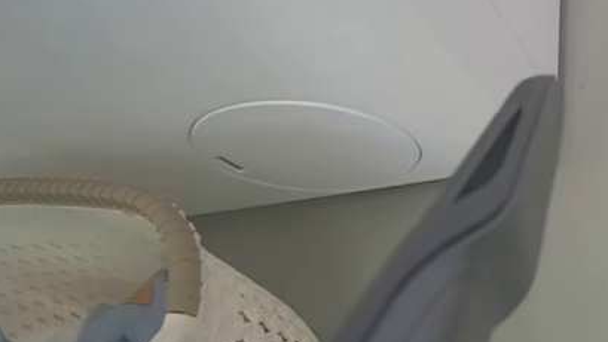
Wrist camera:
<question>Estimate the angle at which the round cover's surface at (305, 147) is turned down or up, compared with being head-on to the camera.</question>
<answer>63° down</answer>
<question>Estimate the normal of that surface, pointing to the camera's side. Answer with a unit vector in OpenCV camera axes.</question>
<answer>[-0.07, 0.90, -0.42]</answer>
